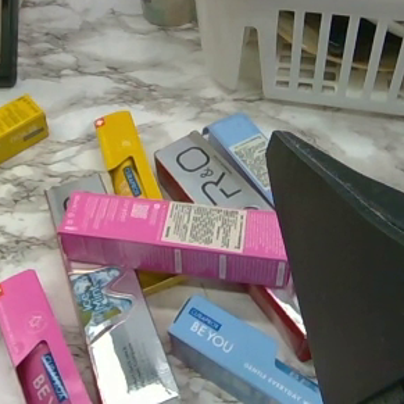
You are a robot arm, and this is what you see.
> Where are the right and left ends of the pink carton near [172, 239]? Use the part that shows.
[289, 252] and [59, 225]
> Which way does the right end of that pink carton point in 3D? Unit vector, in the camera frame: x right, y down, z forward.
[0.99, 0.09, -0.08]
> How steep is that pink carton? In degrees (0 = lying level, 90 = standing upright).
1°.
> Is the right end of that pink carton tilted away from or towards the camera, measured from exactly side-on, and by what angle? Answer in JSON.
{"direction": "towards", "degrees": 7}
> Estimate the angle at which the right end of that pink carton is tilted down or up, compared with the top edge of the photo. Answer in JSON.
{"direction": "down", "degrees": 7}
